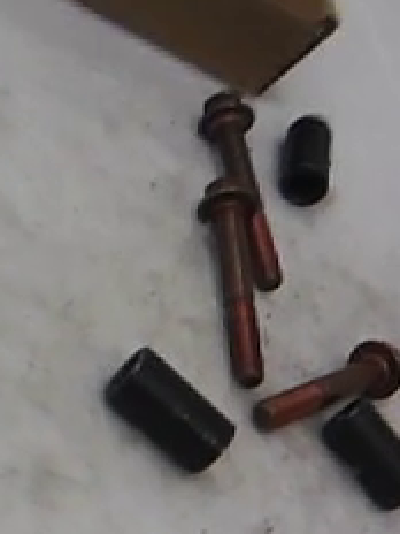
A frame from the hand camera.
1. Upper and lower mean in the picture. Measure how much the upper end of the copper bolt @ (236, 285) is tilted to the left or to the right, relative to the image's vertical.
to the left by 8 degrees
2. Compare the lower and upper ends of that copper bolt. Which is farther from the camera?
the upper end
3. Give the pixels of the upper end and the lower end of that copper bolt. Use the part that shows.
(221, 179) and (250, 388)
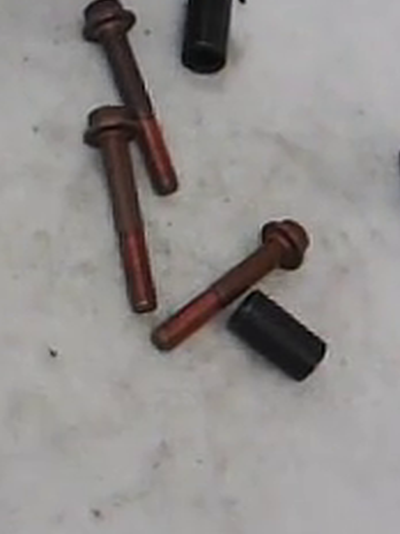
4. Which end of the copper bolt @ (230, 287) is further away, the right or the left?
the right end
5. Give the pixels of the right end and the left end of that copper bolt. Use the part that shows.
(304, 229) and (156, 346)
